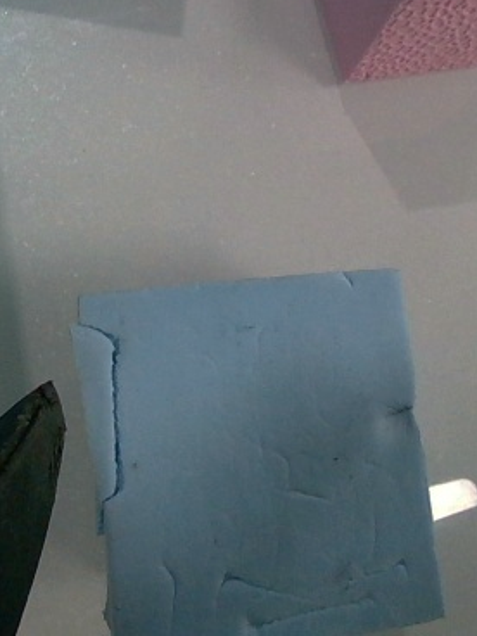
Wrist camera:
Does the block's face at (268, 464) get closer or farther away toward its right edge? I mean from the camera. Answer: Farther away.
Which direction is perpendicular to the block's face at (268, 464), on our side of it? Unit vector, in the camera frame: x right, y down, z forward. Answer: (0.17, -0.17, -0.97)
